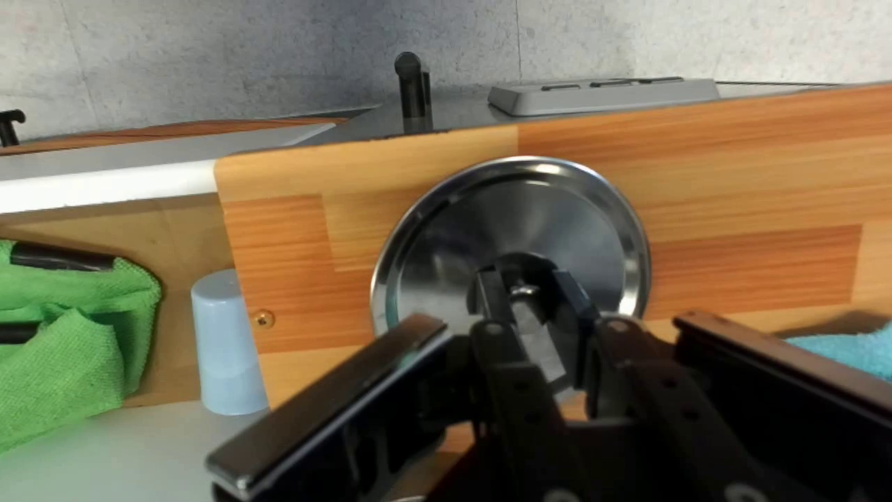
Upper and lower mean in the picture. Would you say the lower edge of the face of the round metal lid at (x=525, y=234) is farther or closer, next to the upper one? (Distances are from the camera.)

Farther.

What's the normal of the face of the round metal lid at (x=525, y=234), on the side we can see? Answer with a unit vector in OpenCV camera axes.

[-0.06, 0.27, -0.96]

